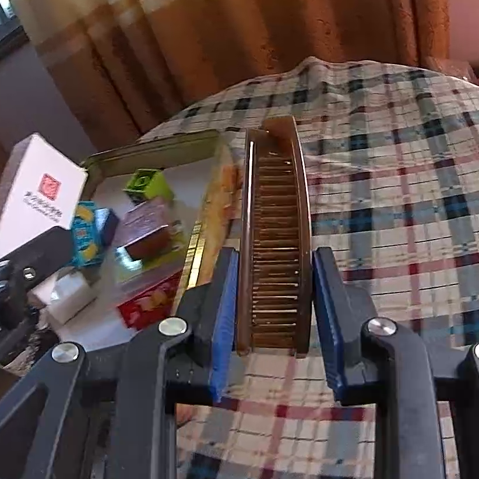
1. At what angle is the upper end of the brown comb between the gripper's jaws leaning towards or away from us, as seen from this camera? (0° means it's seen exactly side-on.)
away by 26°
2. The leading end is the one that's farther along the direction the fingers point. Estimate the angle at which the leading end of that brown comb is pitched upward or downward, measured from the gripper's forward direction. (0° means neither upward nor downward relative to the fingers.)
up by 41°
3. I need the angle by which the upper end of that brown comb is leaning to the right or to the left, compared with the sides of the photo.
0°
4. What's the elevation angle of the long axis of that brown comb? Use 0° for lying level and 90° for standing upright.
17°
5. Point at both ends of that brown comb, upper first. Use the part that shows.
275,116 and 273,355
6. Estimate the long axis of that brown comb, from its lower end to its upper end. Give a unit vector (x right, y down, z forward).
[0.05, -0.92, 0.39]
